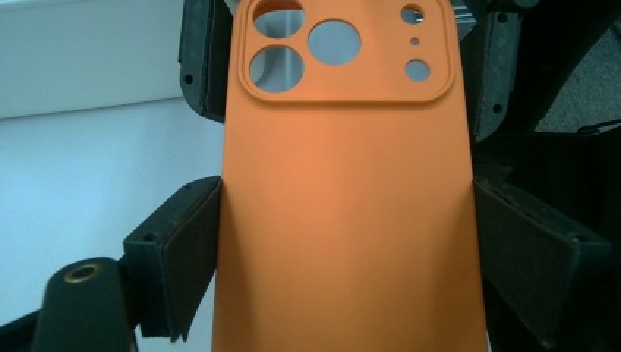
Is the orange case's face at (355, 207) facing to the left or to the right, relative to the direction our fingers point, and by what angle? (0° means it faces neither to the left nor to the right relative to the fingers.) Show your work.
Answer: Normal (right, down, forward): x=0.00, y=-0.20, z=-0.98
Fingers: x=0.00, y=-0.30, z=0.95
Result: 0°
